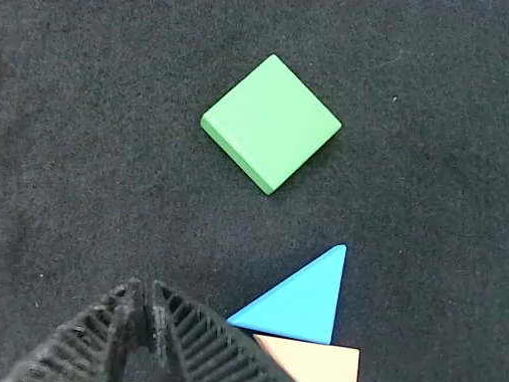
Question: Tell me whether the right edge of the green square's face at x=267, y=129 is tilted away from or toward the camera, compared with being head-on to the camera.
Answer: Away.

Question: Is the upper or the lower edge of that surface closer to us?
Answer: Lower.

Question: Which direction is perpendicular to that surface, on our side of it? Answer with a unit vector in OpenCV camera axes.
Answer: x=0.25, y=-0.24, z=-0.94

